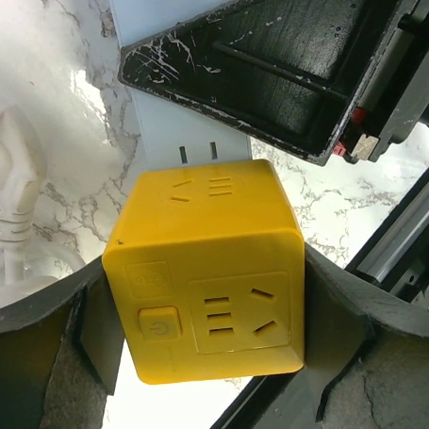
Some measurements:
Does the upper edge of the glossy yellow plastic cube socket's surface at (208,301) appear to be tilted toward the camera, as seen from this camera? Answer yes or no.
yes
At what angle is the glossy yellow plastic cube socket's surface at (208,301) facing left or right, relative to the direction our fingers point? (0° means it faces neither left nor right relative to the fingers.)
right by 3 deg
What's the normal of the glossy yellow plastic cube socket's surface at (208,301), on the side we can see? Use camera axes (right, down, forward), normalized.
[0.03, 0.37, -0.93]
